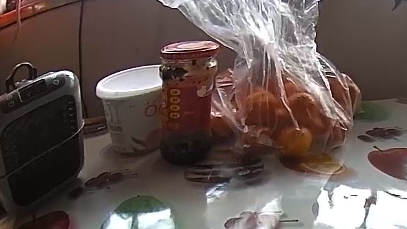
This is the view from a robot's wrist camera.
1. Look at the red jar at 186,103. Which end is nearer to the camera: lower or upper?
upper
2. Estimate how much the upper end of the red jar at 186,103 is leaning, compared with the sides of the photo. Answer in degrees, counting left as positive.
-3
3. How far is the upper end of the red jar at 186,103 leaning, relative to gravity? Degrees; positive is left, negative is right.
-2
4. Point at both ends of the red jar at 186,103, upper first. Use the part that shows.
191,41 and 185,165
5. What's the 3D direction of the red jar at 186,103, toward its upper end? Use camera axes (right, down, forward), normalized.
(0.00, -0.93, -0.36)
